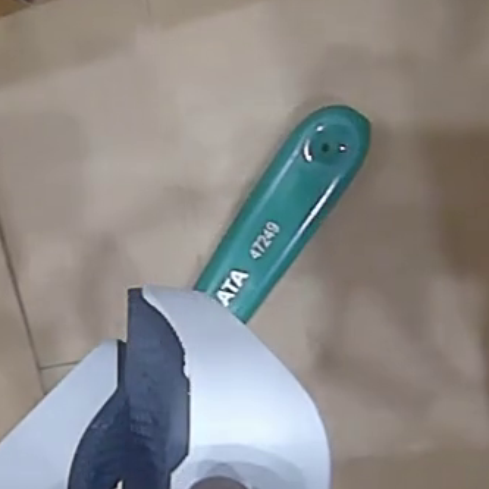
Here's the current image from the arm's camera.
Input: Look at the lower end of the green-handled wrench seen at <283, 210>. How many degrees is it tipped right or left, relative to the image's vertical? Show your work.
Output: Ends: lower <221, 307>; upper <349, 106>
Result: Left by 32°
